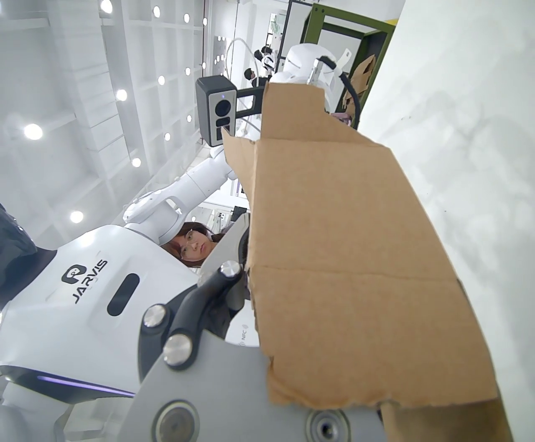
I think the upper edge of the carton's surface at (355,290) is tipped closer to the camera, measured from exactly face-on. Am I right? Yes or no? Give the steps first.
Normal (right, down, forward): x=0.07, y=-0.59, z=-0.81
Result: no

